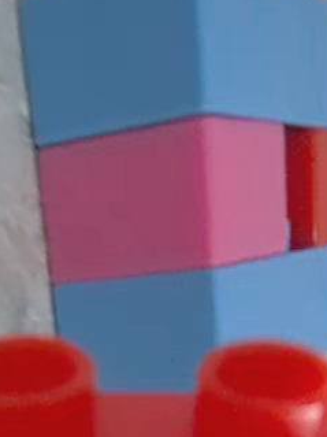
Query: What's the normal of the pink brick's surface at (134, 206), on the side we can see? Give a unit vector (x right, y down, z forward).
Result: (-0.31, 0.04, -0.95)
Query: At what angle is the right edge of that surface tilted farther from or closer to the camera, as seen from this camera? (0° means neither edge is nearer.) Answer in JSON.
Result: {"direction": "closer", "degrees": 20}
